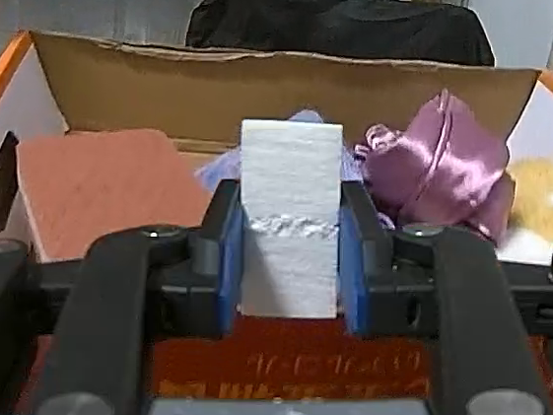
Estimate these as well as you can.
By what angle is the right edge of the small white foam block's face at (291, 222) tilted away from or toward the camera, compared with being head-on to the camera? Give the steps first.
Normal (right, down, forward): [-0.02, 0.17, -0.99]
Result: 0°
